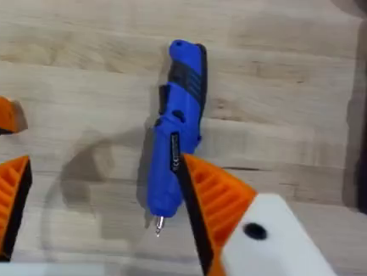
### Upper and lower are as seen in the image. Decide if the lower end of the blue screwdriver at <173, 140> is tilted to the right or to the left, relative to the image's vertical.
to the left

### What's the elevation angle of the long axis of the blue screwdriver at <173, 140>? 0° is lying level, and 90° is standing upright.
2°

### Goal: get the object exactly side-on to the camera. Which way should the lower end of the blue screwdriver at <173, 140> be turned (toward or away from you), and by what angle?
turn it away from me by 9°

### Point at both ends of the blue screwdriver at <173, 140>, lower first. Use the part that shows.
<153, 234> and <194, 41>

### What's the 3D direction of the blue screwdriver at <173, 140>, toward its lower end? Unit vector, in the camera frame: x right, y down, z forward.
x=-0.20, y=0.97, z=-0.15

